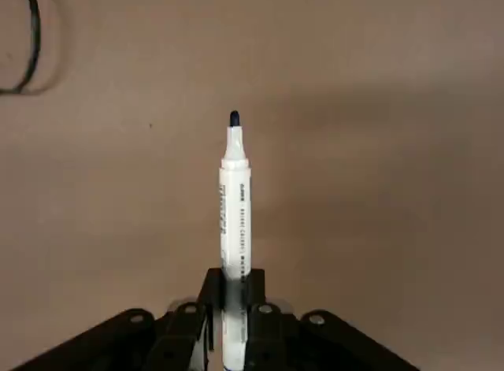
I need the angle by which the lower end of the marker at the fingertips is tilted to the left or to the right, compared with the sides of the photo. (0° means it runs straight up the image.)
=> 0 degrees.
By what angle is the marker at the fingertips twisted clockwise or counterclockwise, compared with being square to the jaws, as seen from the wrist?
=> 1 degree CW.
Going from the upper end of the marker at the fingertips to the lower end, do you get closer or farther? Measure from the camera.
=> Farther.
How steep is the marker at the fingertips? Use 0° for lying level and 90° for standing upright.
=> 9 degrees.
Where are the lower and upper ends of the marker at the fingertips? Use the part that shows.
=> x=235, y=370 and x=235, y=111
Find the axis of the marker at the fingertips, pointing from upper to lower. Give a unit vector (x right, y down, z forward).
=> (-0.01, 1.00, 0.07)
